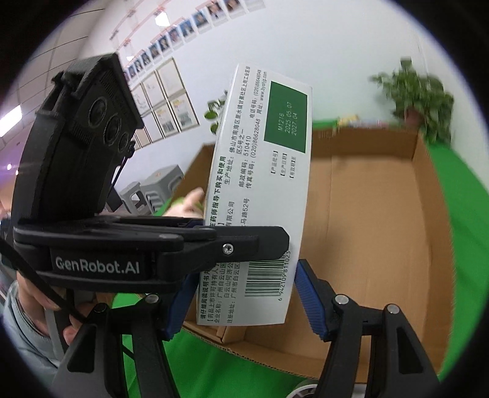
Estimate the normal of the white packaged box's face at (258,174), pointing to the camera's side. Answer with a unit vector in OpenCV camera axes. [0.31, -0.06, -0.95]
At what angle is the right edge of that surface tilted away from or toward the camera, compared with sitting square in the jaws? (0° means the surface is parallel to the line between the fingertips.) Away by 18°.
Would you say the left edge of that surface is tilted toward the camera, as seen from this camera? Yes.
